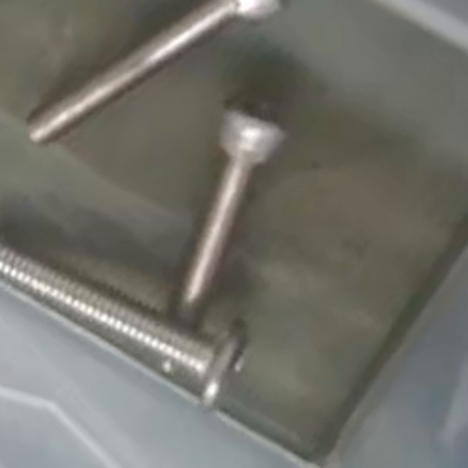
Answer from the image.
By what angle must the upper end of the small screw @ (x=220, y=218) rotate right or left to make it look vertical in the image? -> turn it 19° left
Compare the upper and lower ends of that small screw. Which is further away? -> lower
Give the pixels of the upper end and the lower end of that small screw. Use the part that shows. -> (x=256, y=115) and (x=184, y=321)
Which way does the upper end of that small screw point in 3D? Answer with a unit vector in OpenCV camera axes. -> [0.32, -0.84, -0.43]
